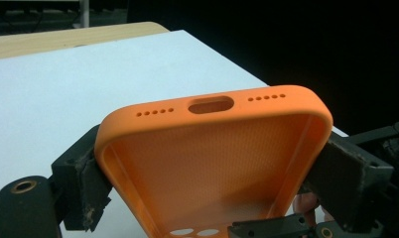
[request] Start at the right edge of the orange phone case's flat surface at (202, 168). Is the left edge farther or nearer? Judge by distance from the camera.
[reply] nearer
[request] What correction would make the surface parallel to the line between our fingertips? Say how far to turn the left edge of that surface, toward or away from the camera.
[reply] turn it away from the camera by 5°
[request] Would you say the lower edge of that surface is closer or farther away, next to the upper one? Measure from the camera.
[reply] farther away
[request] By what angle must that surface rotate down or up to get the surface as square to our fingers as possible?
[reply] turn it up by 23°
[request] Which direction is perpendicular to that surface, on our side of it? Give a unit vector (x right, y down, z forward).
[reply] [0.12, 0.66, -0.74]
